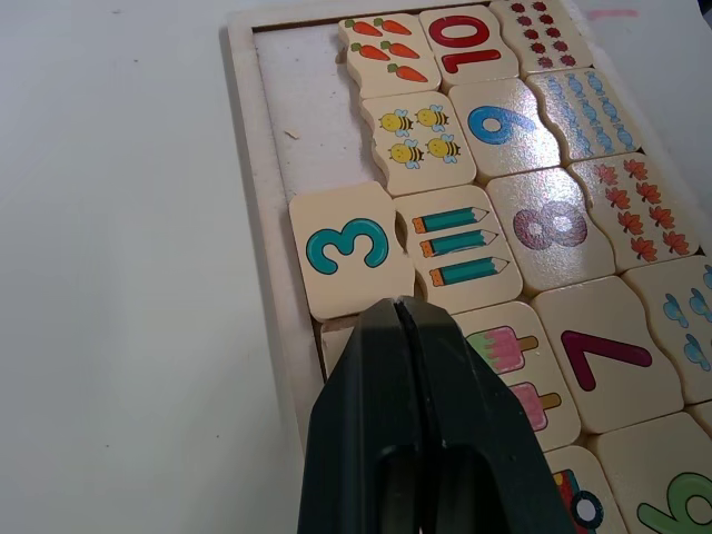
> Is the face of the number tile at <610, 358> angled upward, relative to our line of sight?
yes
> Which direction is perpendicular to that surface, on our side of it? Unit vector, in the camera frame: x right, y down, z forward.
(0.06, -0.39, -0.92)
